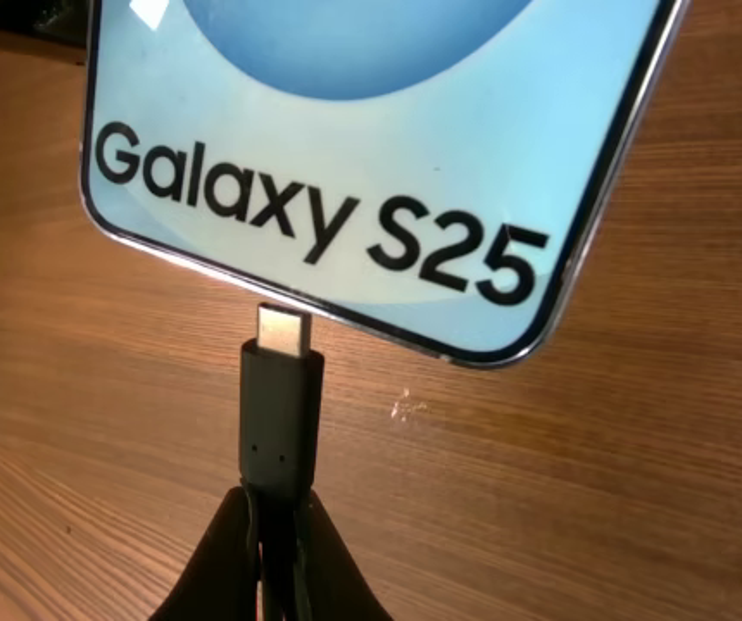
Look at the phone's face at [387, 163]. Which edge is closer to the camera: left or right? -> Right.
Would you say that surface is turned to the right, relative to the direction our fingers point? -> No.
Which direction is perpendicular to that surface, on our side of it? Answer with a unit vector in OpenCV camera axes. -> (-0.25, 0.16, -0.95)
